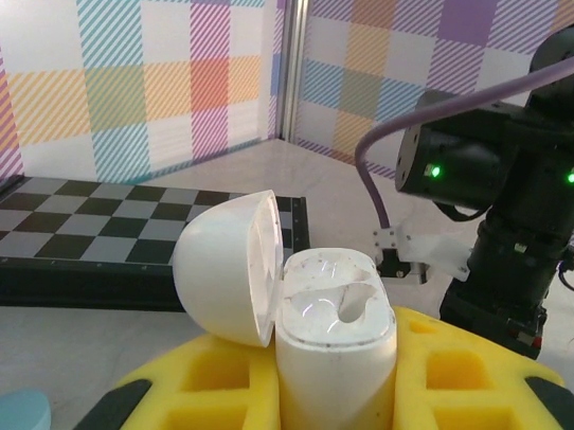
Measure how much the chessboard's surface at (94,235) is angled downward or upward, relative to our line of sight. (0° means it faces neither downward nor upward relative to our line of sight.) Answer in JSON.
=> {"direction": "up", "degrees": 58}
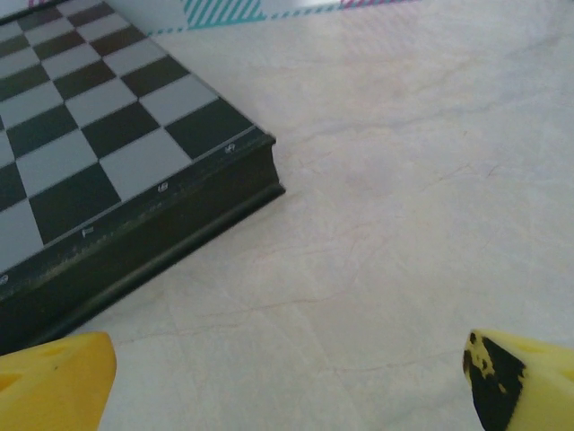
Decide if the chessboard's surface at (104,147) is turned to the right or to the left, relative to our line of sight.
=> left
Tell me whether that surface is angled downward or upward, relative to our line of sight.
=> up
